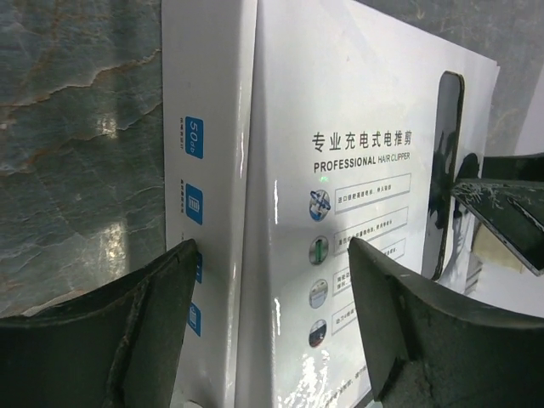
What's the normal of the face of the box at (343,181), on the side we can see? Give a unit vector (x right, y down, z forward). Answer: (0.68, 0.15, -0.72)
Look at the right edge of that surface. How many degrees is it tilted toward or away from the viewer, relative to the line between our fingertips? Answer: Away from the viewer by 44°.
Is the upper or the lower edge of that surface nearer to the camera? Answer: The upper edge.
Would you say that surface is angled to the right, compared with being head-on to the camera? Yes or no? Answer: Yes.
